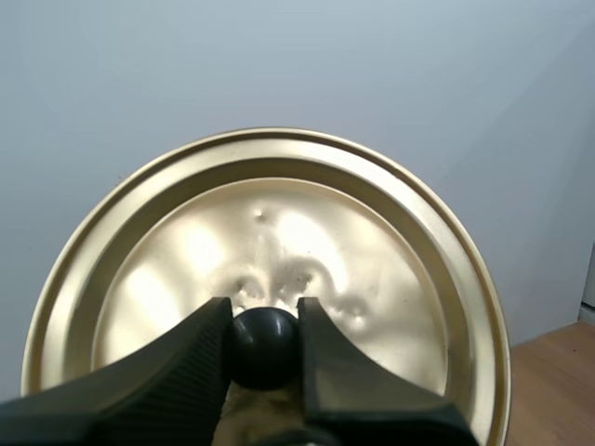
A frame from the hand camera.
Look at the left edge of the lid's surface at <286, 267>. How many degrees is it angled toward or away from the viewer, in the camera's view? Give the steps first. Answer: Normal (right, down, forward): x=0.00, y=-0.22, z=-0.98
Result: 2 deg away
